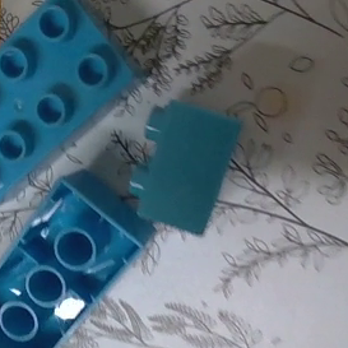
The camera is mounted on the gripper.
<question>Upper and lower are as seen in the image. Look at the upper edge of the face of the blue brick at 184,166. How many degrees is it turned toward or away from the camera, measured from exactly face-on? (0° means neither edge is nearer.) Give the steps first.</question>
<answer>Normal (right, down, forward): [-0.14, 0.13, -0.98]
Result: Toward by 6°</answer>
